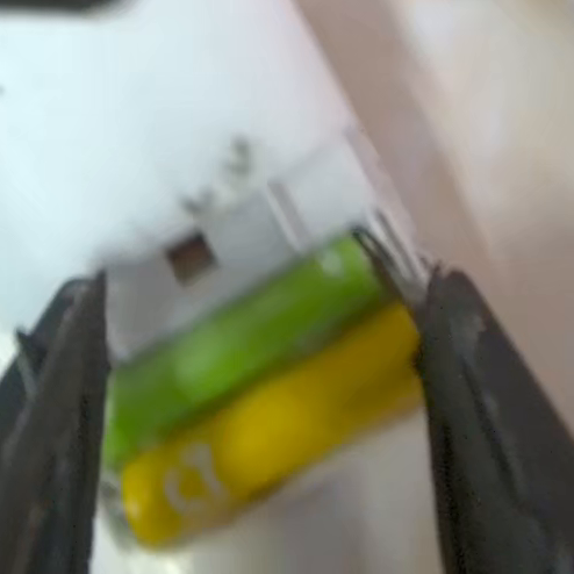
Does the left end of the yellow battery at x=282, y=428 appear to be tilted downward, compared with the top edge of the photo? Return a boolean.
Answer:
true
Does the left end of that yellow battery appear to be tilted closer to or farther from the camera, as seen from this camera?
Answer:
farther
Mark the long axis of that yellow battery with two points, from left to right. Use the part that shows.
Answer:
x=127, y=522 and x=422, y=342
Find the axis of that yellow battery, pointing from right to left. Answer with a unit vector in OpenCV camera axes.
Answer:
[-0.87, 0.45, 0.17]
